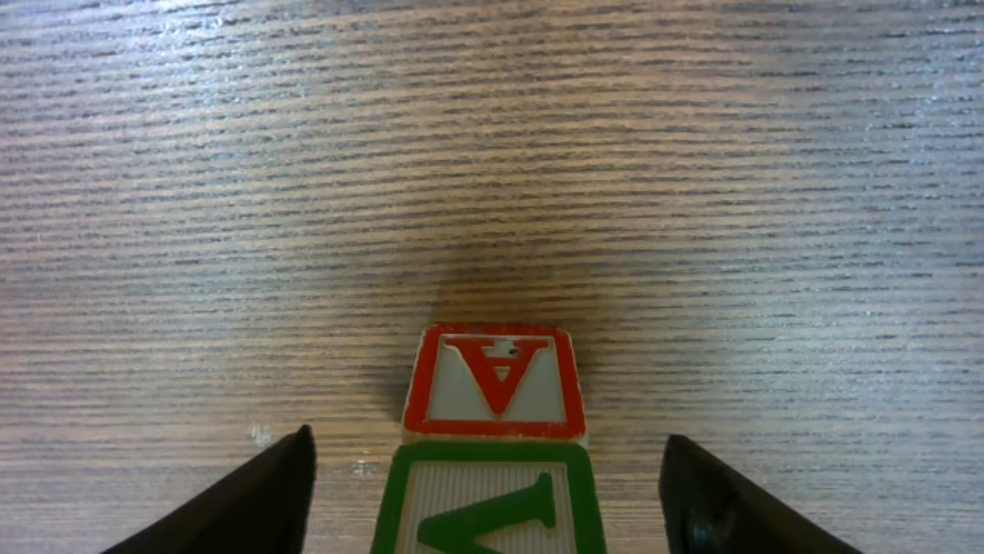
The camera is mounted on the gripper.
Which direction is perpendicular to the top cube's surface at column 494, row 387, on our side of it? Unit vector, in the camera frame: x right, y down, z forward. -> (-0.01, -0.84, -0.55)
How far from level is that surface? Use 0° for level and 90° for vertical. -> 86°
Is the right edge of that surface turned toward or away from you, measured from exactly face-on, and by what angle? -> 0°
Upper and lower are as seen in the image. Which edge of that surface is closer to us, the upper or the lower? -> the lower edge
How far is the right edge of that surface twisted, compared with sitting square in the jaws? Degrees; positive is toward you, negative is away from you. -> 1
